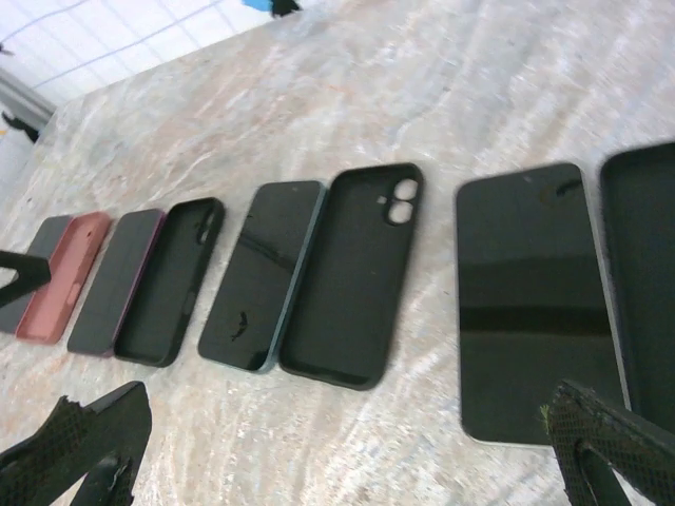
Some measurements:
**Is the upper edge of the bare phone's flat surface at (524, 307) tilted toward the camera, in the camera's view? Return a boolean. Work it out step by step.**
Normal (right, down, forward): (-0.48, -0.42, -0.77)
Result: False

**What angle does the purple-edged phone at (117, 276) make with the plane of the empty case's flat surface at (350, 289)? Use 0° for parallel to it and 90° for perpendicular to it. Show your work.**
Ends: upper (148, 204); lower (84, 355)
Axis, lower to upper (right, down, forward): (0.21, -0.91, 0.36)
Other normal: (-0.45, -0.42, -0.78)
Result: 1°.

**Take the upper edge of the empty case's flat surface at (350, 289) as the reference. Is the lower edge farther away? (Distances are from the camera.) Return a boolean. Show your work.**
Normal (right, down, forward): (-0.45, -0.42, -0.78)
Result: False

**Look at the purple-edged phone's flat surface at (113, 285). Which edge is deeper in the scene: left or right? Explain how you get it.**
Normal (right, down, forward): (-0.49, -0.41, -0.77)
Result: The left edge.

